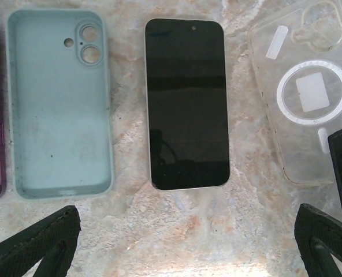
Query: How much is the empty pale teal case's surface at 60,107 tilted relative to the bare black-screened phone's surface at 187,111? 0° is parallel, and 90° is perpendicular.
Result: 1°
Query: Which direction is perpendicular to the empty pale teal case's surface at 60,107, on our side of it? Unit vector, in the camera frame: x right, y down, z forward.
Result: (0.12, -0.03, -0.99)
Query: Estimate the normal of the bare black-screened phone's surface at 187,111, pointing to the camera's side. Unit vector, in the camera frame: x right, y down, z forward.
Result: (0.12, -0.01, -0.99)
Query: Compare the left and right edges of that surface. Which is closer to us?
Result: left
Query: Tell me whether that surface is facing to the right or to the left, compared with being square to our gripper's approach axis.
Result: right
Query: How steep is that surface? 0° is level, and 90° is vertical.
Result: 1°
